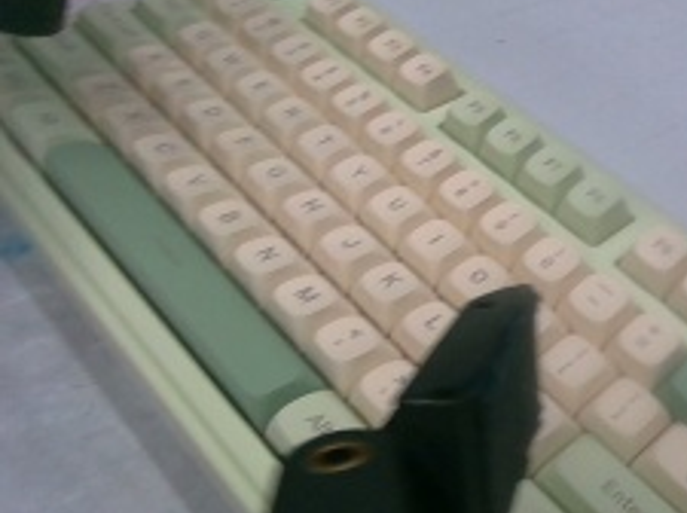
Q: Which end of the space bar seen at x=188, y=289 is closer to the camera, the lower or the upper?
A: Lower.
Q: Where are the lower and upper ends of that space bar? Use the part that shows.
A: x=291, y=410 and x=64, y=145
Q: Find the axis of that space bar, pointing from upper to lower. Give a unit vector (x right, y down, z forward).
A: x=0.52, y=0.55, z=-0.65
